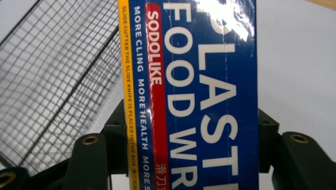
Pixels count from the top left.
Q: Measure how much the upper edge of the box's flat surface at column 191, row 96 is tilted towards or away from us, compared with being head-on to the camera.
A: towards us by 6 degrees
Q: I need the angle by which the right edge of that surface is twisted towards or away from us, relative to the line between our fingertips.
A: away from us by 1 degree
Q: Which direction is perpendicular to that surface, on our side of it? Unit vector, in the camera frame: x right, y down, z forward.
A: (0.03, 0.09, -1.00)
